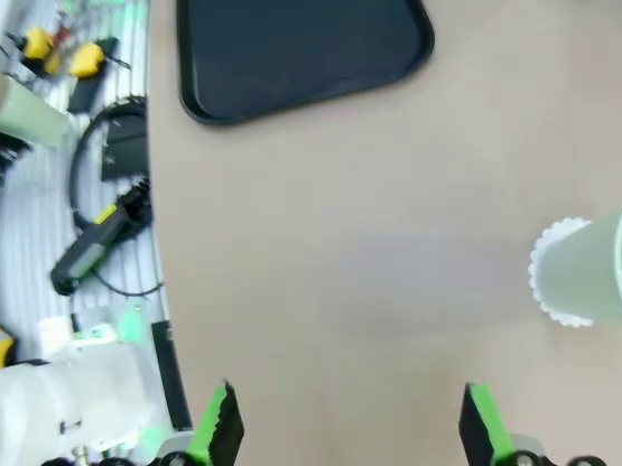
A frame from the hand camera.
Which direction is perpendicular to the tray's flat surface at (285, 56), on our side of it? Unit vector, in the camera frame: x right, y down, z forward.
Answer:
(-0.21, -0.18, -0.96)
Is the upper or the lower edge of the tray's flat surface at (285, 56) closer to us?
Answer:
lower
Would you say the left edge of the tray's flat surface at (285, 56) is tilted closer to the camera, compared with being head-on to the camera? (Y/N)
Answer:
N
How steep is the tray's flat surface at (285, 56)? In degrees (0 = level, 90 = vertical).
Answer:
2 deg
